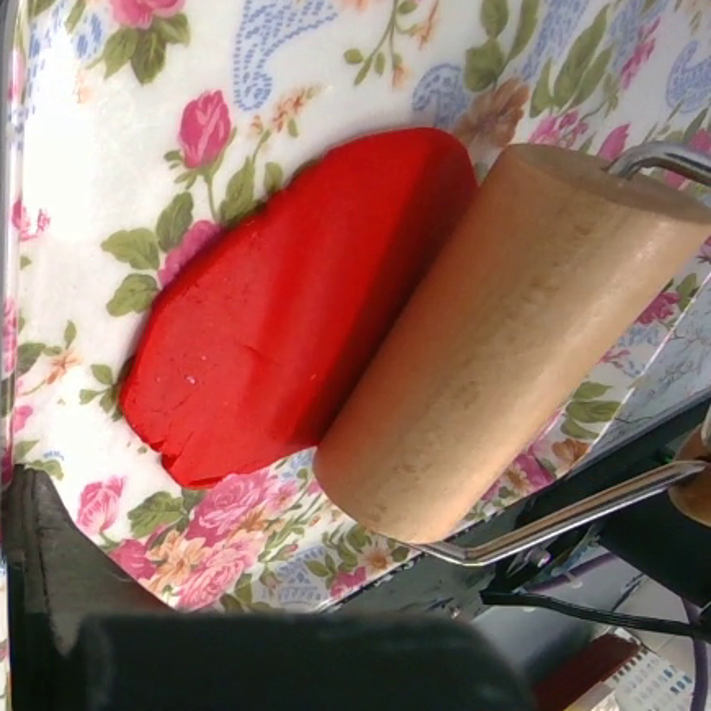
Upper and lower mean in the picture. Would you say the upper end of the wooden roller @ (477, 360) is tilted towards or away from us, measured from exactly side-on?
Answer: Towards
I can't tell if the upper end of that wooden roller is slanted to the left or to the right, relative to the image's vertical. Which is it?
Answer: Right
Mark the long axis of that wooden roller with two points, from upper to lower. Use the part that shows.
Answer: (619, 166) and (359, 522)
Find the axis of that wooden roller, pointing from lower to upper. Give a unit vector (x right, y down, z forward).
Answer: (0.43, -0.80, -0.42)
